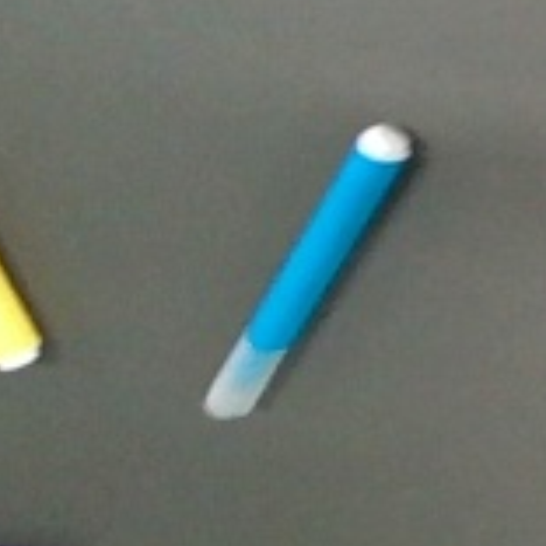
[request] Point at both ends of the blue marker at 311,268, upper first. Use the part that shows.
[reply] 399,128 and 218,417
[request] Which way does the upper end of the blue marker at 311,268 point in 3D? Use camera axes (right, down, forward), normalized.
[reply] (0.36, -0.68, -0.63)
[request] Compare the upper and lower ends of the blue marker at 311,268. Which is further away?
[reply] The lower end
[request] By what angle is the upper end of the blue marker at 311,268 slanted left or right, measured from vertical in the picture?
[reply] Right by 32 degrees
